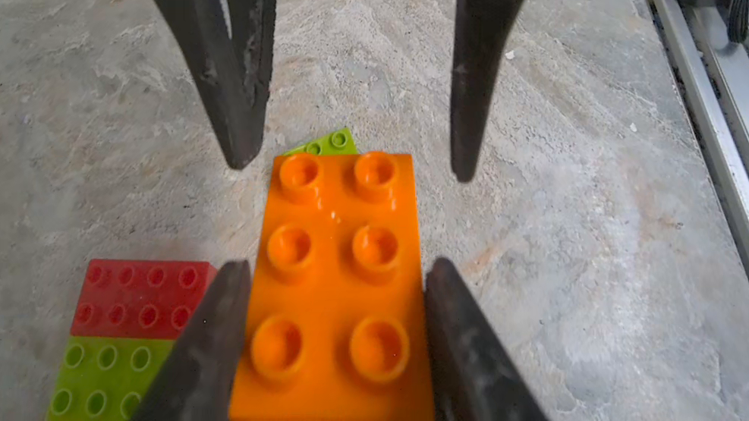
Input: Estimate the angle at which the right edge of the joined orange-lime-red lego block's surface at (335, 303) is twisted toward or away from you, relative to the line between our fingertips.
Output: 1 degree away
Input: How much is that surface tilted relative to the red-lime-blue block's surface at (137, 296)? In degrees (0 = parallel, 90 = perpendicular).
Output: 12 degrees
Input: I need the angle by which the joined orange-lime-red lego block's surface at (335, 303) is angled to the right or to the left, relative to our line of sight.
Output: 1 degree right
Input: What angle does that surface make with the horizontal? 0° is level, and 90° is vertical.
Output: 12 degrees
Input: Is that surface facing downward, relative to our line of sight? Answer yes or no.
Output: no
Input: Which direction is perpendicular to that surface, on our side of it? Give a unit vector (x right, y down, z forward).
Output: [0.06, -0.45, -0.89]
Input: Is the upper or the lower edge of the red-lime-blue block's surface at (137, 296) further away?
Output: upper
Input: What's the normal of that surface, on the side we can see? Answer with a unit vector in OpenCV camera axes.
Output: [-0.05, -0.28, -0.96]
